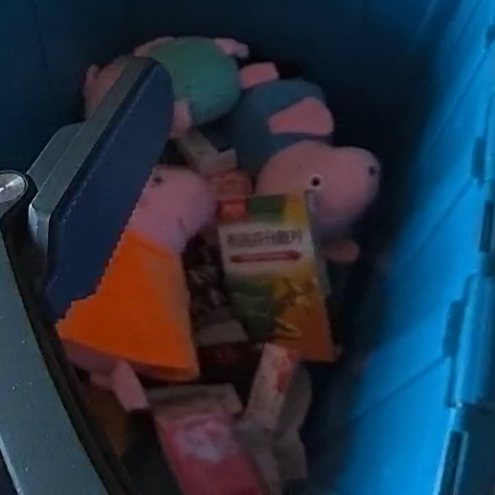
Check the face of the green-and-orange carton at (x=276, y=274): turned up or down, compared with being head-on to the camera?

Down.

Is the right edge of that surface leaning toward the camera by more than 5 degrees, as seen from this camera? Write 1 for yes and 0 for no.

1

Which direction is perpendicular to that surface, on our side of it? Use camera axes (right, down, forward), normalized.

[-0.46, 0.14, -0.88]

